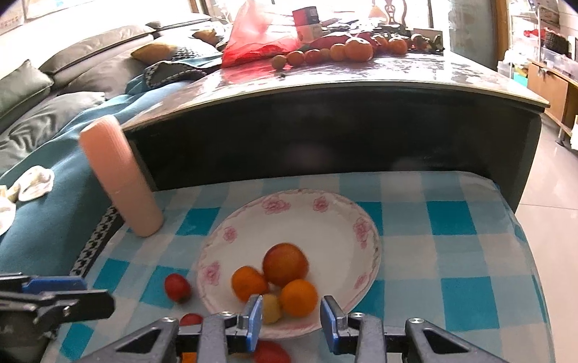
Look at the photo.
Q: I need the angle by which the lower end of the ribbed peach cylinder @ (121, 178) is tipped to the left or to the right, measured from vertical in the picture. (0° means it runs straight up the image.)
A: Right by 29°
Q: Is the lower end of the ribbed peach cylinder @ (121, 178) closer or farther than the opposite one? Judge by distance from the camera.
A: Farther
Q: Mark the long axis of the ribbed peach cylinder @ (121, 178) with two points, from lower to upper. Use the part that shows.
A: (154, 233) and (92, 122)
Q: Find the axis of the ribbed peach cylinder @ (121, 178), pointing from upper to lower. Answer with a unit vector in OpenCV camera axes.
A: (0.16, 0.81, 0.56)
